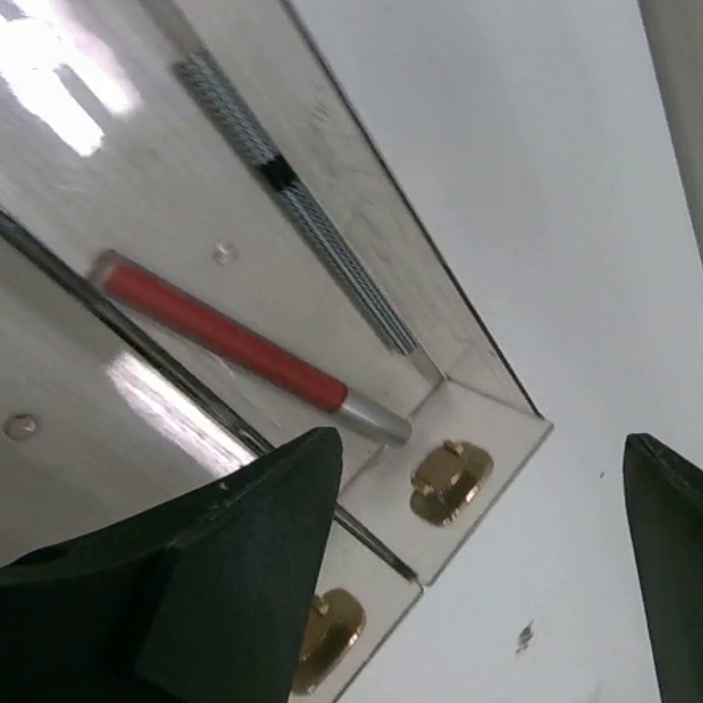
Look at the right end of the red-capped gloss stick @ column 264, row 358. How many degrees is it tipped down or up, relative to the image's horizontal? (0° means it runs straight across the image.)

29 degrees down

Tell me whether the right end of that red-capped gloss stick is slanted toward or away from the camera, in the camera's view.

away from the camera

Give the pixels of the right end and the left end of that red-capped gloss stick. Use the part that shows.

column 408, row 438 and column 94, row 264

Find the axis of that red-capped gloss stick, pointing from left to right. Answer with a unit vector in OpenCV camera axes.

(0.70, 0.46, 0.55)

